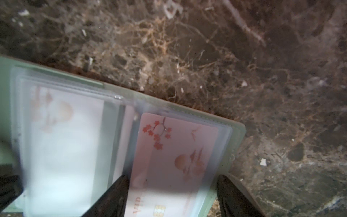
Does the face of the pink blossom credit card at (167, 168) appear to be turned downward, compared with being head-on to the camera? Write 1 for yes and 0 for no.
1
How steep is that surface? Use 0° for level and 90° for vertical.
1°
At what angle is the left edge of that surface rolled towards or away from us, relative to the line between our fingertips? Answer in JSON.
{"direction": "towards", "degrees": 4}
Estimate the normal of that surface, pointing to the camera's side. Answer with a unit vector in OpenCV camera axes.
[0.10, 0.24, -0.96]
